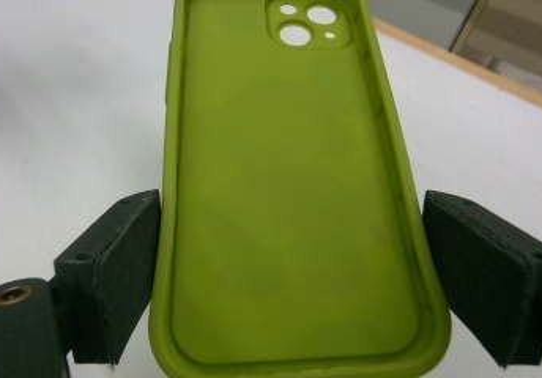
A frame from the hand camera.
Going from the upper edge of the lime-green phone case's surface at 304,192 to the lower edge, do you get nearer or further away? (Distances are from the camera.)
nearer
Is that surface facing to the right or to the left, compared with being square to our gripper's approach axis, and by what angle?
3 degrees right
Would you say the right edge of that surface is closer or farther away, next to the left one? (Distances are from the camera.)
farther away
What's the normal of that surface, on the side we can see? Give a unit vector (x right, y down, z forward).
x=0.08, y=-0.42, z=-0.90
